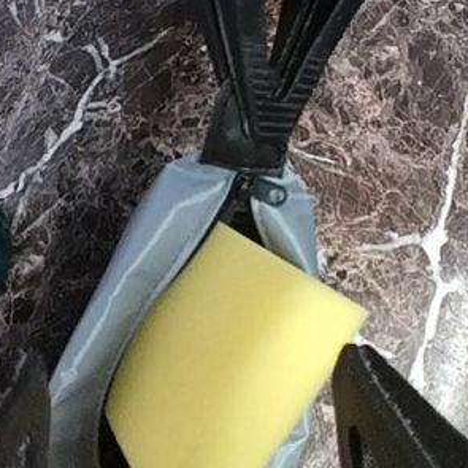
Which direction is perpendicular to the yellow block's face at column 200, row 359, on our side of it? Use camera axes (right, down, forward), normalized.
(-0.60, -0.34, -0.72)
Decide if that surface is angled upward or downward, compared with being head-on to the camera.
Up
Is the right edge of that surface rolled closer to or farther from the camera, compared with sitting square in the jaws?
Closer
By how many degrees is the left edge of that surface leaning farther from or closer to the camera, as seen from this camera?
Farther by 41°
